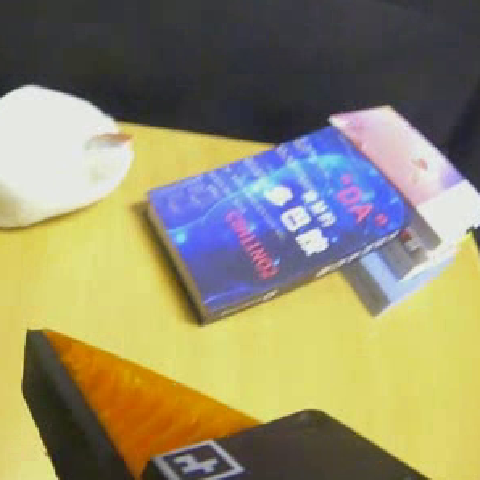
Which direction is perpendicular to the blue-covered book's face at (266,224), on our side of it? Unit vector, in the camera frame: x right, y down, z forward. x=0.16, y=-0.59, z=-0.79
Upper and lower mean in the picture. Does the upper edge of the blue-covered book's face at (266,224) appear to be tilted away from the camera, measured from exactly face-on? Yes
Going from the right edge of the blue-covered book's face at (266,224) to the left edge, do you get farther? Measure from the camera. No
